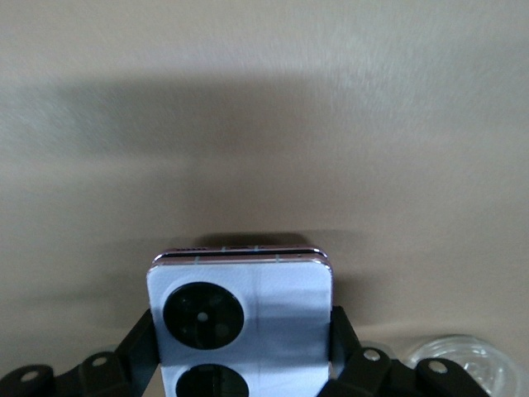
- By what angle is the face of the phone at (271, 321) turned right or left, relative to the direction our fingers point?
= right by 3 degrees
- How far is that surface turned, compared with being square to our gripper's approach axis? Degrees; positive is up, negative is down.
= -8
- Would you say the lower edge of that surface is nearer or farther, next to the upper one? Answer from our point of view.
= farther
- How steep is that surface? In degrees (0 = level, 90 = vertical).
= 5 degrees
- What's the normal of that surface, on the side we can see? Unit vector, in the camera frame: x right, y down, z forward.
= x=0.05, y=0.24, z=-0.97
